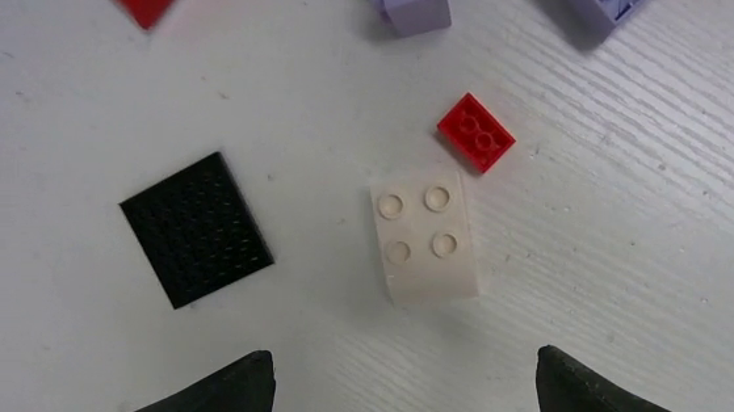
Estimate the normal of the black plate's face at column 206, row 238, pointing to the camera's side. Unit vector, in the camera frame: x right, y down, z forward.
[-0.20, 0.01, -0.98]

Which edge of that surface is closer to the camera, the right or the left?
right

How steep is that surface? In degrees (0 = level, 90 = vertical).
2 deg

